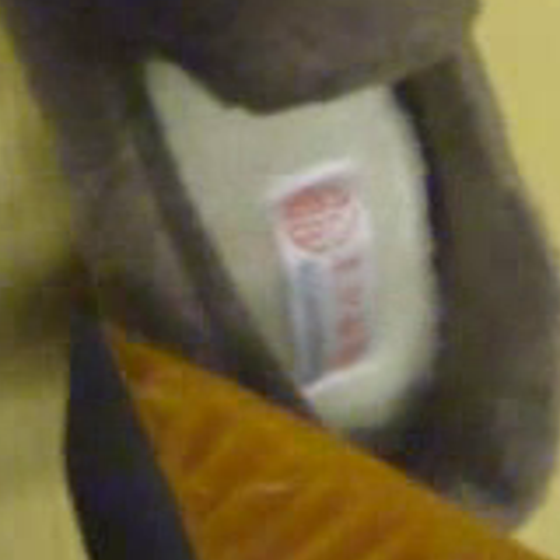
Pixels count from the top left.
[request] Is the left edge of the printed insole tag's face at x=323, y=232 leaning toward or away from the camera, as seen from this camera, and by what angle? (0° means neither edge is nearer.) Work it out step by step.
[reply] Normal (right, down, forward): (0.54, 0.23, -0.81)
Result: 36 deg toward the camera
